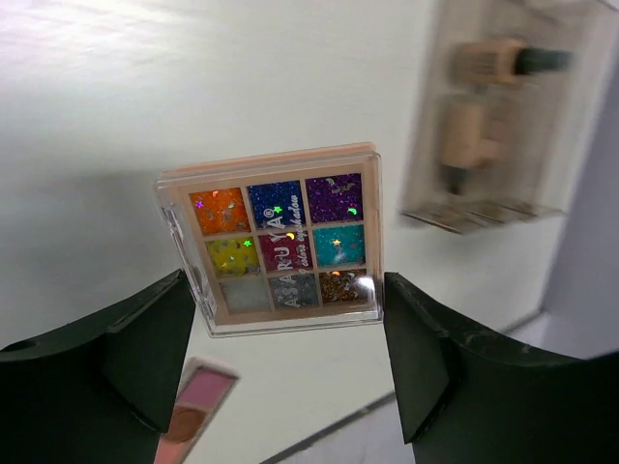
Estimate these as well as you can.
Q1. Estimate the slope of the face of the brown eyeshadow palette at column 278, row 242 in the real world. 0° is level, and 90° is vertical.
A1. 37 degrees

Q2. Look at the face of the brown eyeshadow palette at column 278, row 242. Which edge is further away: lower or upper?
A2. Lower

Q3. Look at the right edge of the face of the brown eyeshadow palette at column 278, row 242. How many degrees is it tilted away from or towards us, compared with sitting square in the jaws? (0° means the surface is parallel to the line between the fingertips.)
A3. 0 degrees

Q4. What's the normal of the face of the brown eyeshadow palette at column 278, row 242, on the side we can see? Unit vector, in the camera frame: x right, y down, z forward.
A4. (0.00, 0.53, -0.85)

